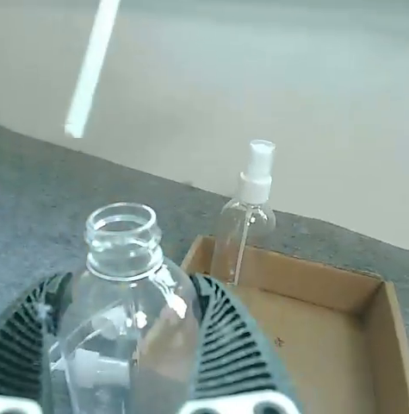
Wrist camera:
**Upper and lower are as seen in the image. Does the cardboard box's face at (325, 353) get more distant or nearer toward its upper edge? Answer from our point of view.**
More distant

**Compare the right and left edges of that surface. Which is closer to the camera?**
Left

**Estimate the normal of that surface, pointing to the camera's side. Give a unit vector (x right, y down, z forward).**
x=0.11, y=-0.87, z=-0.48

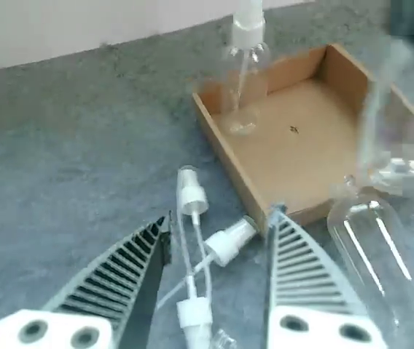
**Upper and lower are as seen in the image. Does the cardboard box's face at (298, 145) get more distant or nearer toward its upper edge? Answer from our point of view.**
More distant

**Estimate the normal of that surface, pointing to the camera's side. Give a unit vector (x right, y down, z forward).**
x=-0.05, y=-0.54, z=-0.84

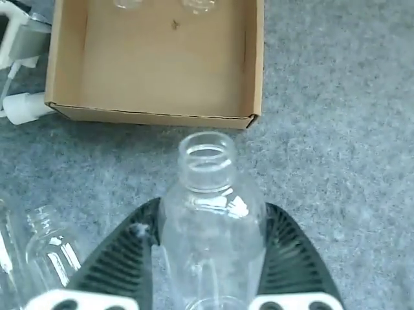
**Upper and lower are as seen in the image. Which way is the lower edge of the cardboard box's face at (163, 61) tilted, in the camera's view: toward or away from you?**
Toward

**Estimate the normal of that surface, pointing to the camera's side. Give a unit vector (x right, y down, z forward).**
x=0.03, y=-0.16, z=-0.99

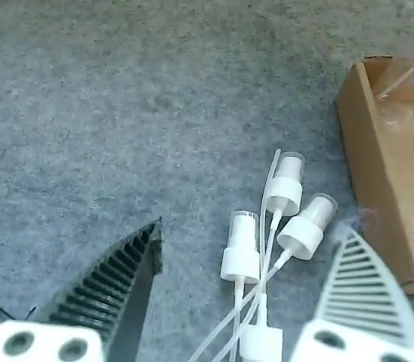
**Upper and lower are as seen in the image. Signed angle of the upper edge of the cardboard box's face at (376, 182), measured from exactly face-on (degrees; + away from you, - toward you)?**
3

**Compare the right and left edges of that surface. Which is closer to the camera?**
Right

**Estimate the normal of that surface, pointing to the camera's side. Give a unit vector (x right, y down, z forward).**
x=-1.00, y=-0.02, z=-0.09

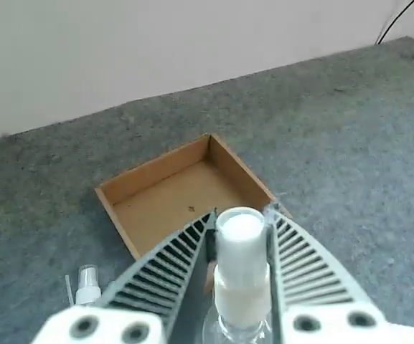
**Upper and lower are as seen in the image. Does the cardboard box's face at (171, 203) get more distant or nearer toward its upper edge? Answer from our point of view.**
More distant

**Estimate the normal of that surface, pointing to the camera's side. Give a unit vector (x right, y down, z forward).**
x=0.02, y=-0.60, z=-0.80

